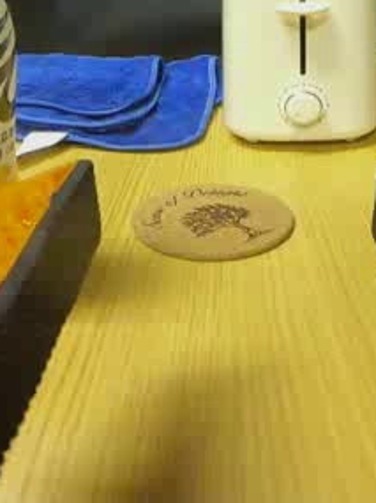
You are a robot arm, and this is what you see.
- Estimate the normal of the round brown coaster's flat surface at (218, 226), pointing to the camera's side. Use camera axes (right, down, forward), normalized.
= x=-0.06, y=-0.79, z=-0.60
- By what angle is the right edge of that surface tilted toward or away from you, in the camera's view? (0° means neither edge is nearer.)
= toward by 4 degrees
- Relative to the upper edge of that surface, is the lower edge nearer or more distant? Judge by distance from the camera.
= nearer
